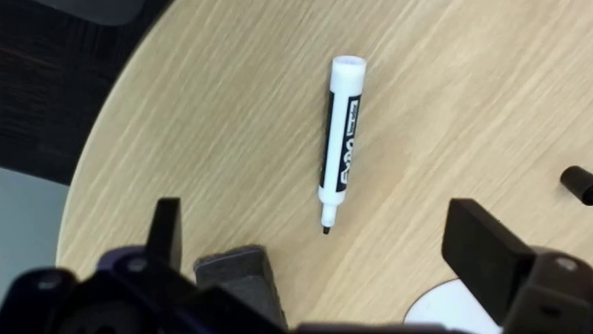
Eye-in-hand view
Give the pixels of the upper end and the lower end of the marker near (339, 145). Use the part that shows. (351, 56) and (326, 233)
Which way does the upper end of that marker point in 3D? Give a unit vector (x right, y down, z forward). (0.08, -0.86, -0.50)
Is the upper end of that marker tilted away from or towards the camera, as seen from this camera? towards the camera
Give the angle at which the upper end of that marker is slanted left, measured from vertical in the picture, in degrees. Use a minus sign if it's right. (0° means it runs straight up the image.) -8
